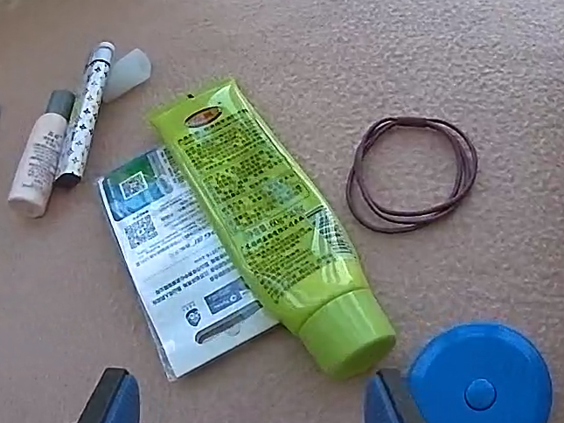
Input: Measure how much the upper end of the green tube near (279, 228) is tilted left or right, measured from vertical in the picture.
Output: left by 33°
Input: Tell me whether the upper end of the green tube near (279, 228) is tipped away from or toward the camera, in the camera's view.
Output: away
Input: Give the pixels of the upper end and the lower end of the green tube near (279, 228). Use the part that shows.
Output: (187, 87) and (369, 371)
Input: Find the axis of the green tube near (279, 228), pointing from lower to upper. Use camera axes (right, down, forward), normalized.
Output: x=-0.44, y=-0.66, z=0.61
